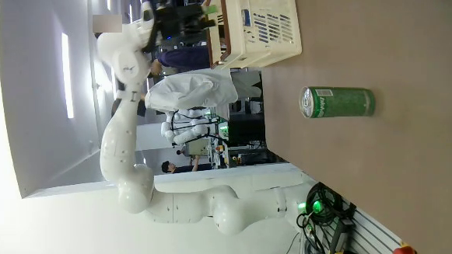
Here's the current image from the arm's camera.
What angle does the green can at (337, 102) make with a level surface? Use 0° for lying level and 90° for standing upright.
89 deg

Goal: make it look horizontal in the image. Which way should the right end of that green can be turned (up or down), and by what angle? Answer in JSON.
{"turn": "none", "degrees": 0}

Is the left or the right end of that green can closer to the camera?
The left end

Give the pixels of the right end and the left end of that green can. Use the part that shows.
(374, 103) and (300, 102)

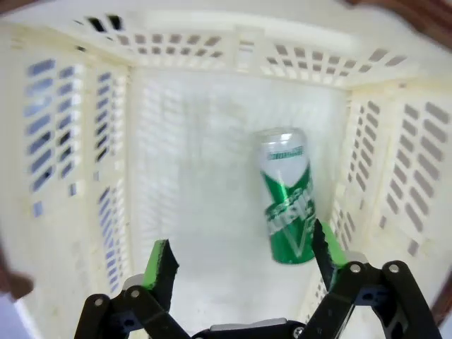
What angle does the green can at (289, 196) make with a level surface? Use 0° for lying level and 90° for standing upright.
4 deg

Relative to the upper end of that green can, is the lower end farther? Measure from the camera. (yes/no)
Yes

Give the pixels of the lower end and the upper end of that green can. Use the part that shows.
(290, 264) and (284, 128)

